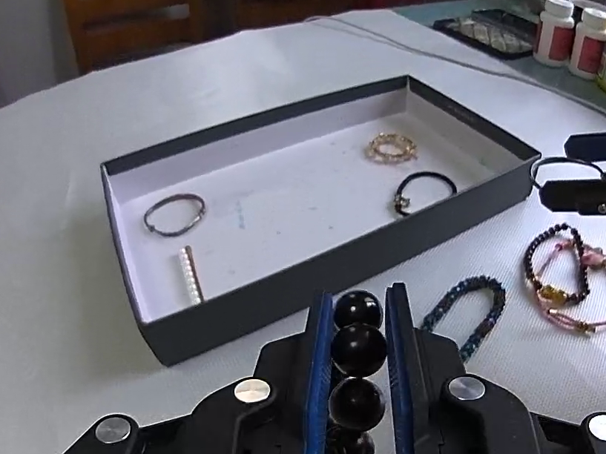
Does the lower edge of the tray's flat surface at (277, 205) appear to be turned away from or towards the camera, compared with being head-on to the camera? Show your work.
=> Normal (right, down, forward): (-0.06, -0.74, -0.67)
Result: Towards.
